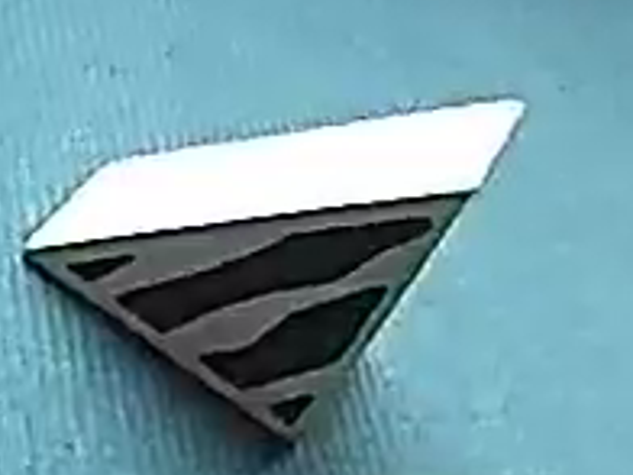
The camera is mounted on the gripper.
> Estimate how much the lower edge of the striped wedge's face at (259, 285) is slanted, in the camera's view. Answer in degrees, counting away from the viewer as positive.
25
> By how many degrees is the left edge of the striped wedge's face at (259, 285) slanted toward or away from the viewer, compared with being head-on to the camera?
20° away
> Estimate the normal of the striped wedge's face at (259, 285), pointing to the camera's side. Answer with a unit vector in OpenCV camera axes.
(-0.28, 0.37, -0.88)
